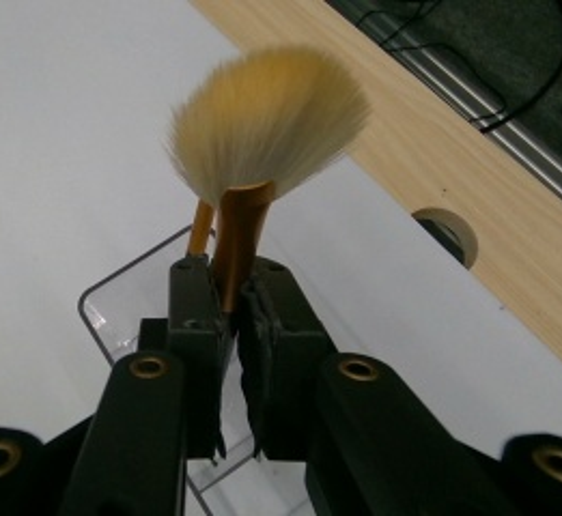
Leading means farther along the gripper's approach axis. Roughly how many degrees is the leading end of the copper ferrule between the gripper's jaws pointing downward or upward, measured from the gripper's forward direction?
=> Downward by 68°.
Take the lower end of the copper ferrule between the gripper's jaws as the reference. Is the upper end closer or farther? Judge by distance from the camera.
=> Closer.
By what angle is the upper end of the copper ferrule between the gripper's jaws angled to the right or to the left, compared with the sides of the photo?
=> To the right by 10°.
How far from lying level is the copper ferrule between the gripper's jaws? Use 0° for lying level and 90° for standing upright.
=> 59°.
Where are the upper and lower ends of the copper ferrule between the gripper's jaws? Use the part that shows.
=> <248, 176> and <224, 312>
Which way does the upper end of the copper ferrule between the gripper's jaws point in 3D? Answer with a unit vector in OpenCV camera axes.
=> [0.20, -0.76, -0.61]
